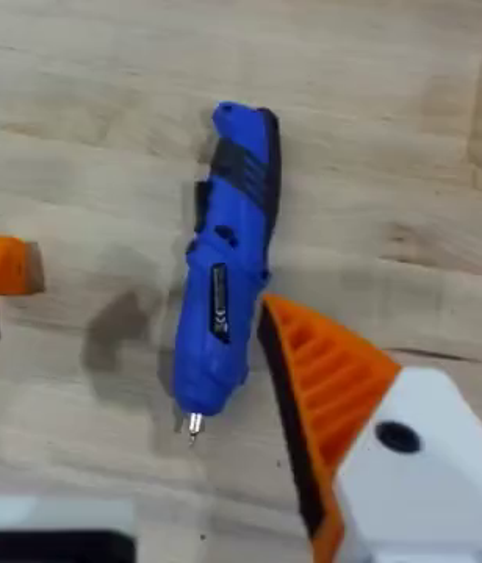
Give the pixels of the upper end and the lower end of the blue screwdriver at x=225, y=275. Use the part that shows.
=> x=256, y=105 and x=194, y=443
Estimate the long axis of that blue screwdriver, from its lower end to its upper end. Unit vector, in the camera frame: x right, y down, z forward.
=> x=0.17, y=-0.98, z=0.12
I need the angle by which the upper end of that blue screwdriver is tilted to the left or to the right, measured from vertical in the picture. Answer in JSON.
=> {"direction": "right", "degrees": 10}
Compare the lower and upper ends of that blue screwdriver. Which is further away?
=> The upper end.
